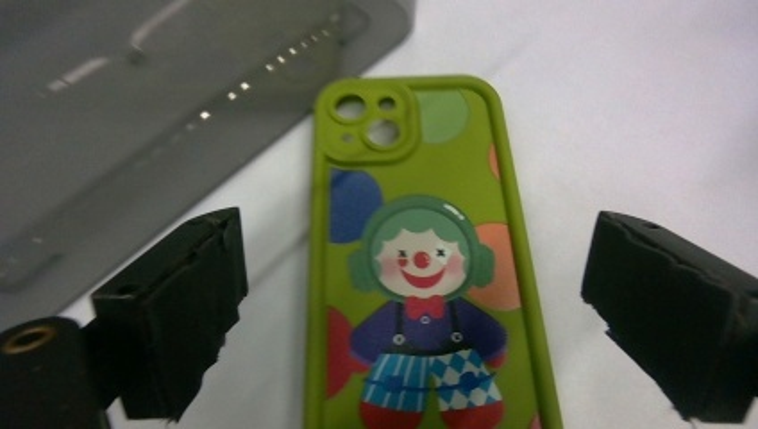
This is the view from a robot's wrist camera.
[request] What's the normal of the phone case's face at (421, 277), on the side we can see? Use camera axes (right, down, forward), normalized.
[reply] x=-0.01, y=-0.39, z=-0.92
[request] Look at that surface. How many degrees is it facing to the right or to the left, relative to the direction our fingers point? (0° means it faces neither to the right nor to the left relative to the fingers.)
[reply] 0 degrees.
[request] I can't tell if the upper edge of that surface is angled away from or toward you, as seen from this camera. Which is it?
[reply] Away from me.
